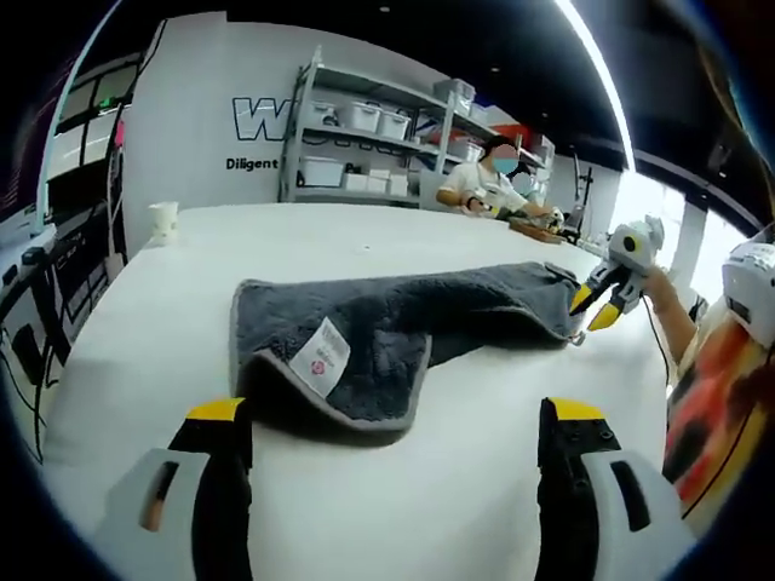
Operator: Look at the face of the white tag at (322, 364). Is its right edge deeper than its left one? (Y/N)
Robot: Y
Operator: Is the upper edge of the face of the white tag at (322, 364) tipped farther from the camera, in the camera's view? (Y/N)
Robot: Y
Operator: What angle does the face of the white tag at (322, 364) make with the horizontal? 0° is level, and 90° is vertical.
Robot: 50°.
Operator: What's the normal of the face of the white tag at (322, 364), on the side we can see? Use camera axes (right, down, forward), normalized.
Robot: x=0.81, y=-0.35, z=-0.47
